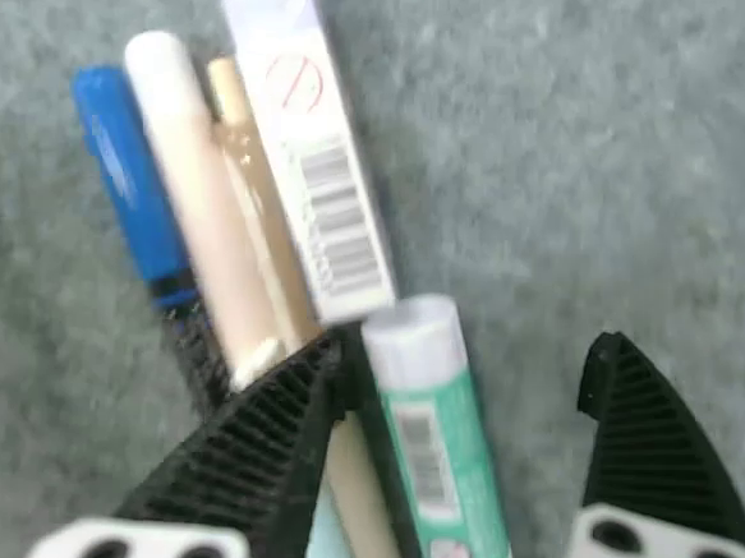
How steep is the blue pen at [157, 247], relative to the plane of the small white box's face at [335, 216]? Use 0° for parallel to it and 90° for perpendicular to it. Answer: 0 deg
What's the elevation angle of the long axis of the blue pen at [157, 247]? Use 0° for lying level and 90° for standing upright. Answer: 1 deg
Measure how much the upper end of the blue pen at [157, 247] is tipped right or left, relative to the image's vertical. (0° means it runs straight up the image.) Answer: 21 deg left
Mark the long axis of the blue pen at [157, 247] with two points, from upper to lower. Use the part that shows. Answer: [89, 68] and [220, 409]
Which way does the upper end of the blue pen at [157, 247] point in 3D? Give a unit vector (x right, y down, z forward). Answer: [-0.26, -0.93, -0.27]
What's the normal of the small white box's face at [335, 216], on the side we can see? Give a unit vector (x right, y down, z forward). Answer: [-0.07, 0.29, -0.95]
